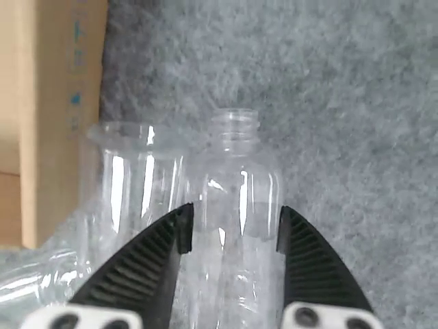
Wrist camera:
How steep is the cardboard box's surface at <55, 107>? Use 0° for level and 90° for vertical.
90 degrees
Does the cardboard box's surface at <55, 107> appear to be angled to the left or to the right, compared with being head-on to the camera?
To the right
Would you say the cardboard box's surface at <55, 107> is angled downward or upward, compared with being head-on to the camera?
Downward
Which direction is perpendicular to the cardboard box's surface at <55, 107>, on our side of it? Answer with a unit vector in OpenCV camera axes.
[0.98, 0.18, 0.05]
